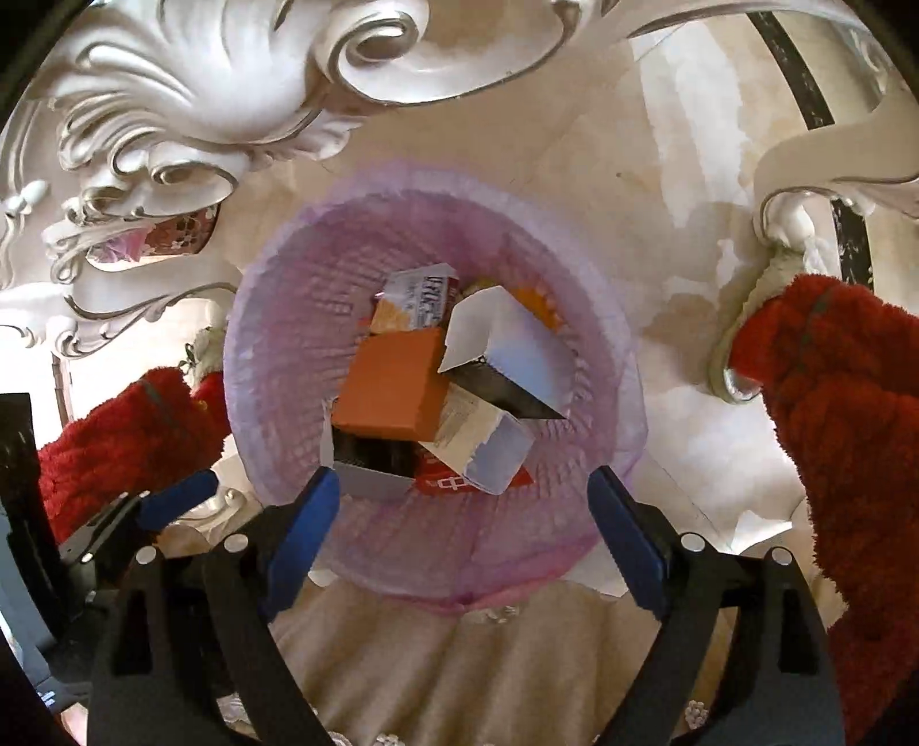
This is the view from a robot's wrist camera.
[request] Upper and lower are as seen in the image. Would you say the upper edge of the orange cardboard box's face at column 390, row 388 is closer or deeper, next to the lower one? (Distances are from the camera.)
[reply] deeper
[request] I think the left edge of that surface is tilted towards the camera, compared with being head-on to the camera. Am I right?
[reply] nope
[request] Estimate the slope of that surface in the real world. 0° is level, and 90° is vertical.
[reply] 37 deg
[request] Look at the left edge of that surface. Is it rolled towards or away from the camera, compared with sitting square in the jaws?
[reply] away
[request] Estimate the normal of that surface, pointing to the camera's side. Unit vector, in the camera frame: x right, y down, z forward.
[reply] (-0.42, -0.41, -0.81)
